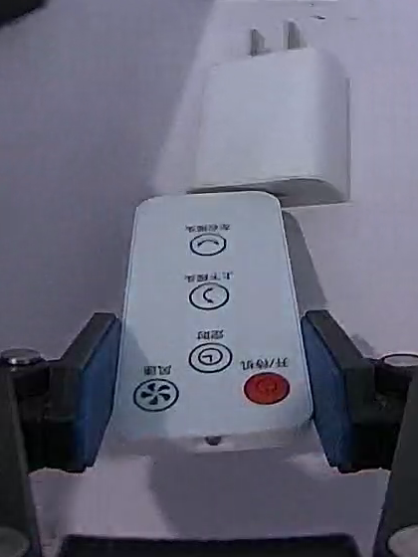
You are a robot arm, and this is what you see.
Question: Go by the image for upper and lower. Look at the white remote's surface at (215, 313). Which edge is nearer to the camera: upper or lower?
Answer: lower

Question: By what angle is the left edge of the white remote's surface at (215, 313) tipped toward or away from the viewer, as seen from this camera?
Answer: away by 3°

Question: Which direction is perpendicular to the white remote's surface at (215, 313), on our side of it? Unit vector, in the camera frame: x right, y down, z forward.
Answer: [-0.05, -0.69, -0.72]

